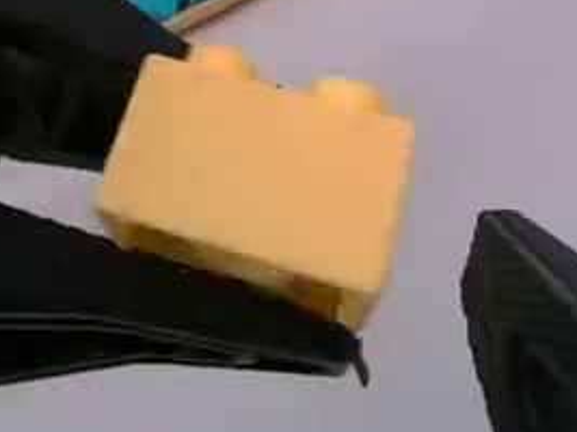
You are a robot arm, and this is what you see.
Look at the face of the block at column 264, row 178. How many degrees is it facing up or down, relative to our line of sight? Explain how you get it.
Normal (right, down, forward): [-0.02, -0.25, -0.97]
Result: 17 degrees up
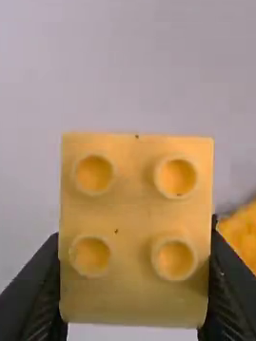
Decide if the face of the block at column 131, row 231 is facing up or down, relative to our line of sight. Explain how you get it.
Normal (right, down, forward): [-0.04, 0.13, -0.99]
Result: down
